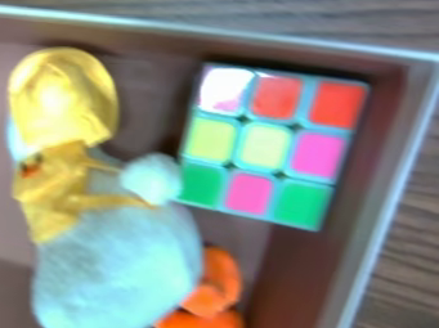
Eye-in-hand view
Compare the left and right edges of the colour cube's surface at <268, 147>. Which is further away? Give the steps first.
Normal (right, down, forward): (0.13, 0.13, -0.98)
Result: The right edge
